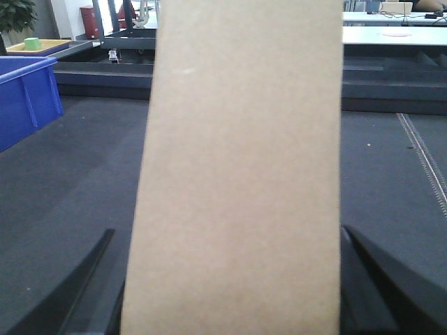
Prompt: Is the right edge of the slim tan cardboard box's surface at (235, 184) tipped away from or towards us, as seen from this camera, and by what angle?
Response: towards us by 1 degree

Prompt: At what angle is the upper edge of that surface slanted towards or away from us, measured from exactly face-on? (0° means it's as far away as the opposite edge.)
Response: away from us by 2 degrees

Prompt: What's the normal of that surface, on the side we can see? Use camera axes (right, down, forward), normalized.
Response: x=-0.05, y=-0.08, z=-1.00

